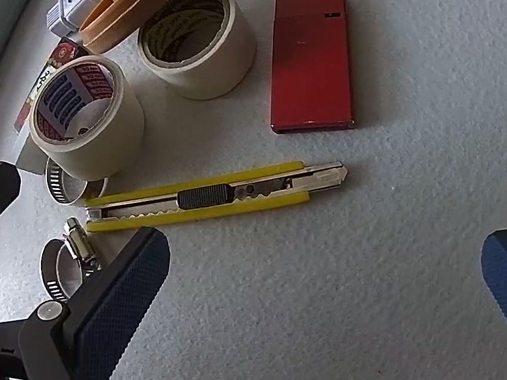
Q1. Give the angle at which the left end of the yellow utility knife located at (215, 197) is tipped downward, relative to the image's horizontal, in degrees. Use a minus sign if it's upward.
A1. 10

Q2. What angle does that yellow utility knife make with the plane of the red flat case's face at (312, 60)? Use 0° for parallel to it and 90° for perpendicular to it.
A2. 1 degree

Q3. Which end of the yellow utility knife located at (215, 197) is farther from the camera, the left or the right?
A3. left

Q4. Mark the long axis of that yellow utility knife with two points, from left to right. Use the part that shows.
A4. (83, 218) and (347, 172)

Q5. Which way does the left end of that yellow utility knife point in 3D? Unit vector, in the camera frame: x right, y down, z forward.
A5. [-0.94, 0.18, 0.28]

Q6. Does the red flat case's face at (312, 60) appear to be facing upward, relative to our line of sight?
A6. yes

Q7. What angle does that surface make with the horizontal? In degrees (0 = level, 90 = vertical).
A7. 1 degree

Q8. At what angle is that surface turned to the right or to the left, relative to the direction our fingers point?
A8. left by 10 degrees

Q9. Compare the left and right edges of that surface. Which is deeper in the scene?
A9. left

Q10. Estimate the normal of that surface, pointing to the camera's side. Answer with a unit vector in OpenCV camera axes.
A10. [-0.32, -0.13, -0.94]

